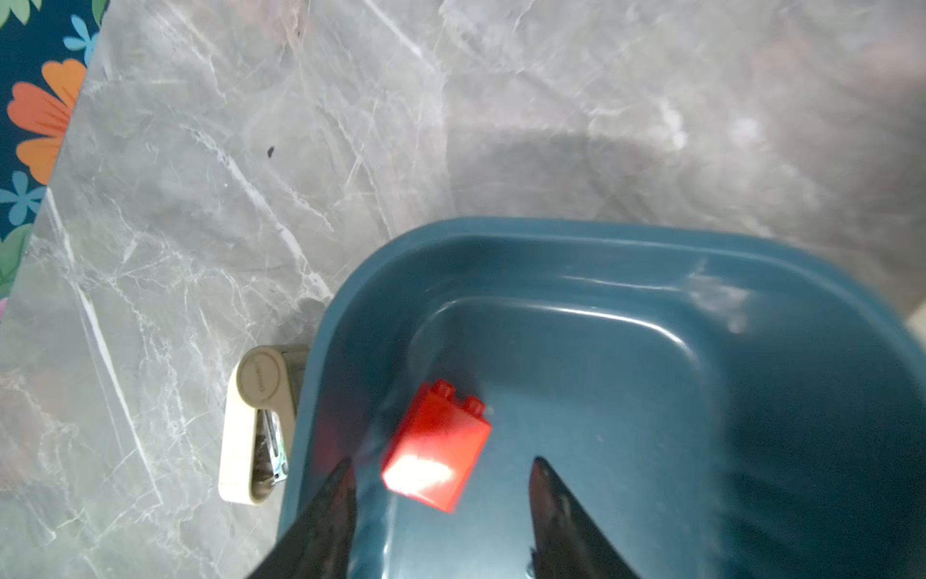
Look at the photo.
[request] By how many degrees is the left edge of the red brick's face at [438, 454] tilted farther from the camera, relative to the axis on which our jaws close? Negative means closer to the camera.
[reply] -1
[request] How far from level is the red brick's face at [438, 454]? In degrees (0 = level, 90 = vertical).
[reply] 10°
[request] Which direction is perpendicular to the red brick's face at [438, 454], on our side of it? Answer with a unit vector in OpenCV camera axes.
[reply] [0.05, -0.10, -0.99]
